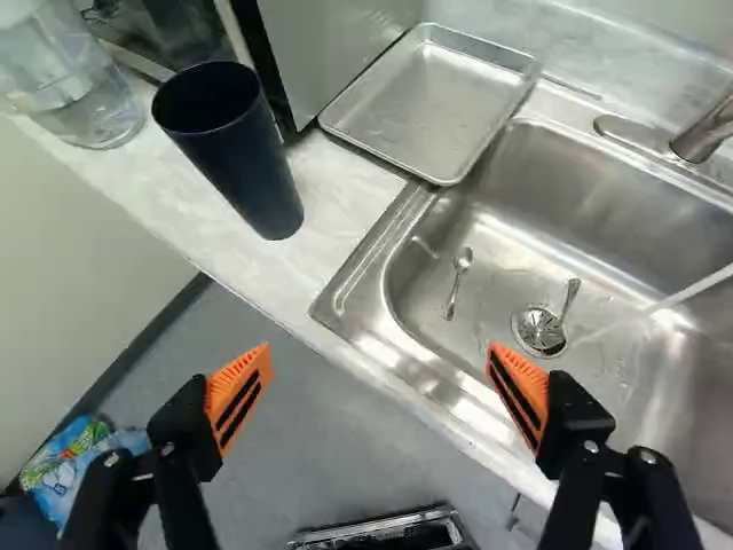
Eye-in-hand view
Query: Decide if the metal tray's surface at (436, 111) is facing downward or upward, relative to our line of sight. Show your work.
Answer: Normal (right, down, forward): [-0.06, -0.41, -0.91]
Result: Up.
